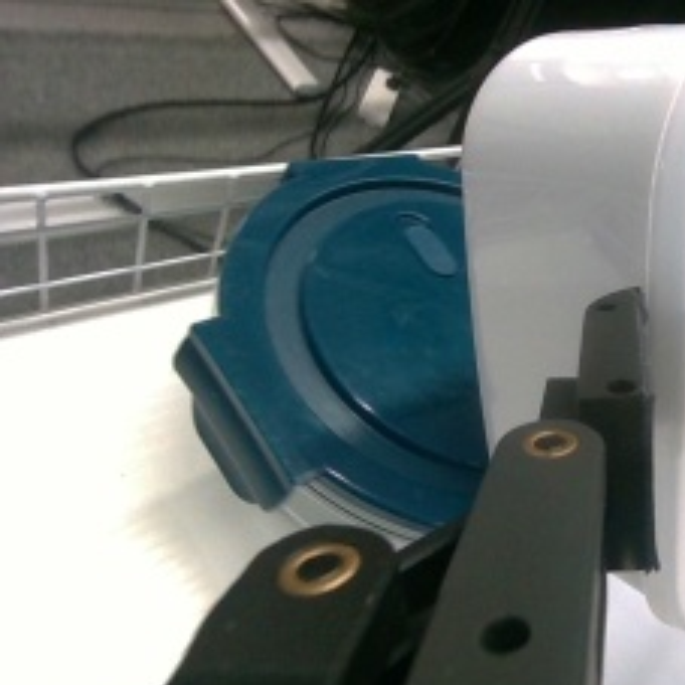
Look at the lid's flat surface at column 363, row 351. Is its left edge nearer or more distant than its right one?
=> nearer
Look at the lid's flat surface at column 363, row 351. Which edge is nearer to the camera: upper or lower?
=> lower
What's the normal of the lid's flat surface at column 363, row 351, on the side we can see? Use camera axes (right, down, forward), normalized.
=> [0.23, -0.55, -0.81]
